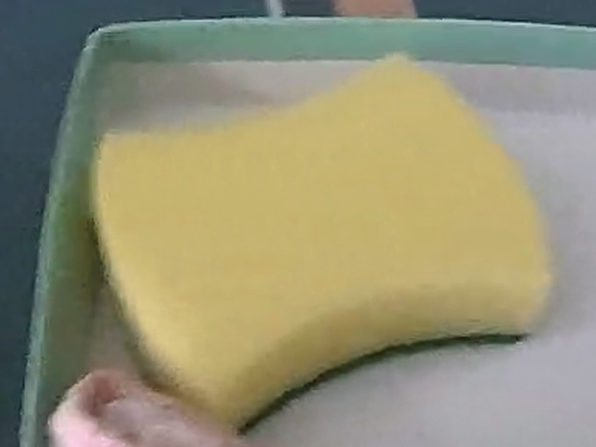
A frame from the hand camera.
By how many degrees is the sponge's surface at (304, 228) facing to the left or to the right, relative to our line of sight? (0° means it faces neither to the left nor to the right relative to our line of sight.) 5° right
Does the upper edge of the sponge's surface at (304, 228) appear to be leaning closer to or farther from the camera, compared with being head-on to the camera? farther
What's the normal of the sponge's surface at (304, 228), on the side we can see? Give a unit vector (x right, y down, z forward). x=0.06, y=-0.59, z=-0.81
